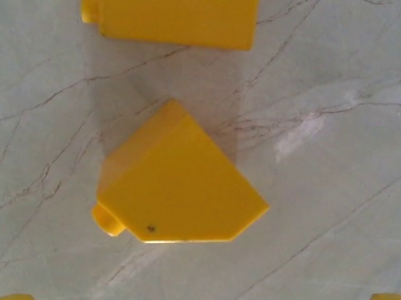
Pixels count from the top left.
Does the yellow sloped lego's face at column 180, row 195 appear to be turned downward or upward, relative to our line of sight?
downward
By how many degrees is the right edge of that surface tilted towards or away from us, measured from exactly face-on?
9 degrees away from us
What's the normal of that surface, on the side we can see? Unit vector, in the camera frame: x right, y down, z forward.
(0.19, 0.23, -0.95)
